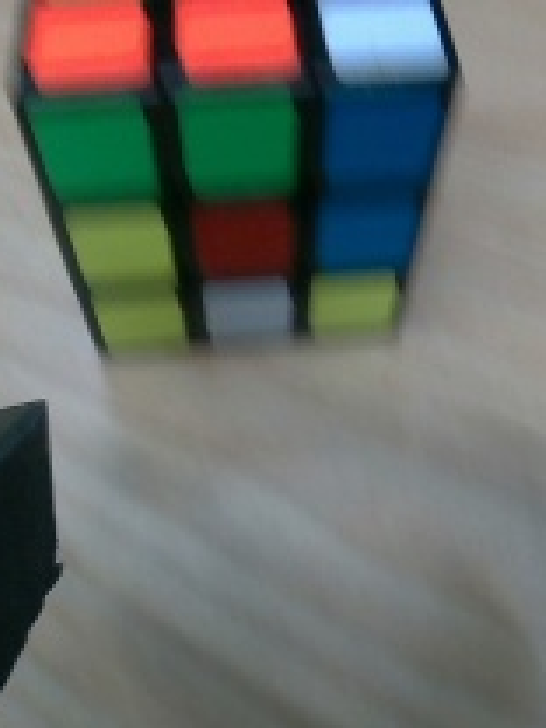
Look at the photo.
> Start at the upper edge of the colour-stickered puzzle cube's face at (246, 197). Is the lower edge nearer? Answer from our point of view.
no
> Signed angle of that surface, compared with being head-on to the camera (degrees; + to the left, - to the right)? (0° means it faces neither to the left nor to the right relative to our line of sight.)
-6
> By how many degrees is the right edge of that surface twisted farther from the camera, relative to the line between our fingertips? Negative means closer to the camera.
4
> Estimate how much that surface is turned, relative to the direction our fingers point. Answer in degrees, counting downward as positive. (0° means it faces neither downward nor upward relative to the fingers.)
42
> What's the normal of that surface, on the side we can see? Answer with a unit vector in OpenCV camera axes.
[0.09, 0.82, -0.56]
